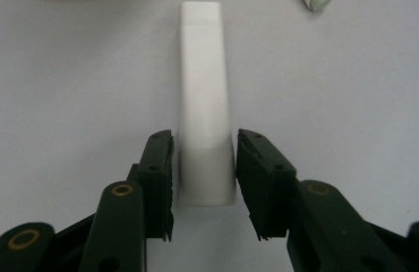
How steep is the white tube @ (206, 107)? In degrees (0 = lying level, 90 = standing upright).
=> 1 deg
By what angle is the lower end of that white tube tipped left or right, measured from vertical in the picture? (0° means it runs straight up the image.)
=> right by 2 deg
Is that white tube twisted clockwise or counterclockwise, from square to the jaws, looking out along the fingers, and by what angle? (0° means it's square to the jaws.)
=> counterclockwise by 1 deg
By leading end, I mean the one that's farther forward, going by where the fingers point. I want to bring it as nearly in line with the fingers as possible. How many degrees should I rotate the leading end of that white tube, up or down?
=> turn it down by 63 deg
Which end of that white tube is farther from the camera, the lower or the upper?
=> upper
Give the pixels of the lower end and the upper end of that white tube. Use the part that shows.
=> (209, 205) and (203, 1)
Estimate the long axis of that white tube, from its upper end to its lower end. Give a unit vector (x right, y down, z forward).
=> x=0.03, y=0.99, z=-0.16
